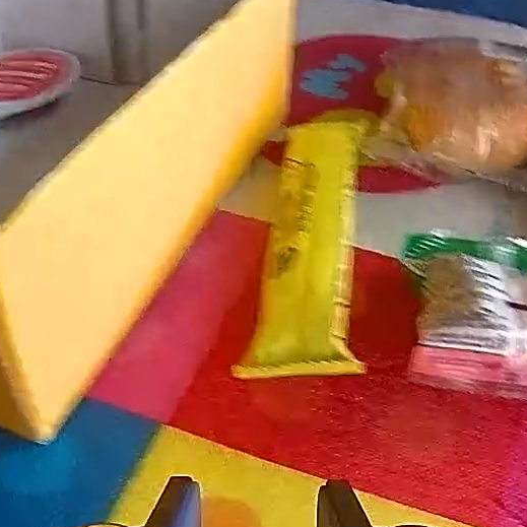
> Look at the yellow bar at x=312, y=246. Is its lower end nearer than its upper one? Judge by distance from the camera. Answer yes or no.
Yes.
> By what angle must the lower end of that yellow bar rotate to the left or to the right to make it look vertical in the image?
Turn it 6° right.
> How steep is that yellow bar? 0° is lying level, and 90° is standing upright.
4°.
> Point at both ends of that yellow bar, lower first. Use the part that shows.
x=296, y=387 and x=326, y=107
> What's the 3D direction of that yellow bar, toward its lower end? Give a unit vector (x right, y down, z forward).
x=-0.12, y=0.72, z=-0.69
